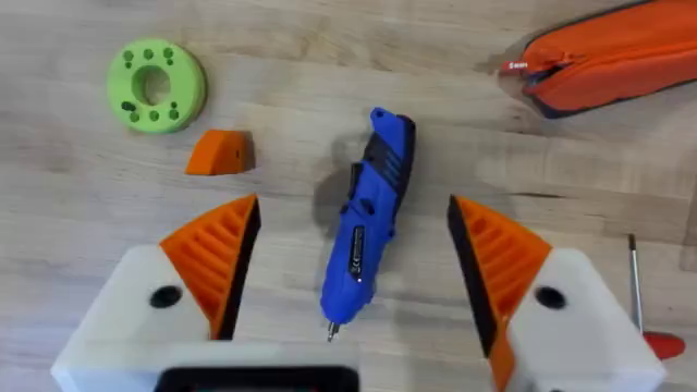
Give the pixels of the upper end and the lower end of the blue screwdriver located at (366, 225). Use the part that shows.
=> (402, 114) and (328, 341)
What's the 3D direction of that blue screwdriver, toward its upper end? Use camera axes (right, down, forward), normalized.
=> [0.31, -0.95, -0.05]
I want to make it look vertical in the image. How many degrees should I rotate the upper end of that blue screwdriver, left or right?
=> Turn it 18° left.
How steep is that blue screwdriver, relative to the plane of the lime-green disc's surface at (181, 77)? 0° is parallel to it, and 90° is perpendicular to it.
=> 3°.
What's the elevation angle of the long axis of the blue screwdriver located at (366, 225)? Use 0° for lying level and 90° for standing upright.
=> 3°.
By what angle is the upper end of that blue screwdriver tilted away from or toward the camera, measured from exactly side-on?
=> 7° toward.
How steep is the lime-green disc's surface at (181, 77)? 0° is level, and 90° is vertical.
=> 1°.
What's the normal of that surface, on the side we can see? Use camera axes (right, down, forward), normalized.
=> [-0.04, 0.09, -1.00]
